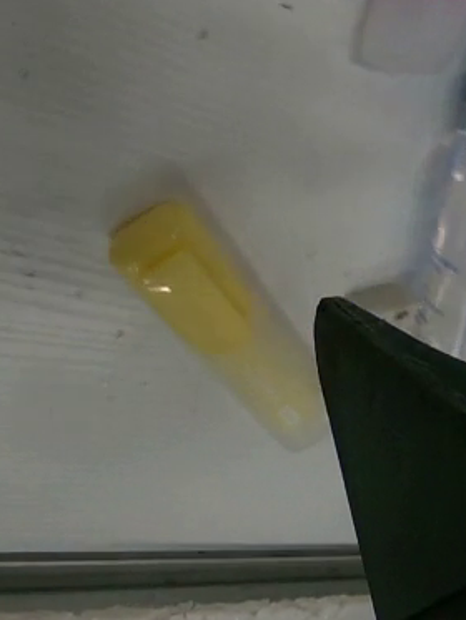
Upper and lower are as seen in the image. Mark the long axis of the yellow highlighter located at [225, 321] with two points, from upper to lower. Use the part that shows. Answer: [135, 213] and [322, 436]
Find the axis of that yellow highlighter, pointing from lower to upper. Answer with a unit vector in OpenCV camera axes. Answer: x=-0.41, y=-0.51, z=-0.76
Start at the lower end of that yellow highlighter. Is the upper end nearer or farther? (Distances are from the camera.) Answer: nearer
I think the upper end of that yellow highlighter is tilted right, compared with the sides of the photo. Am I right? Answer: no
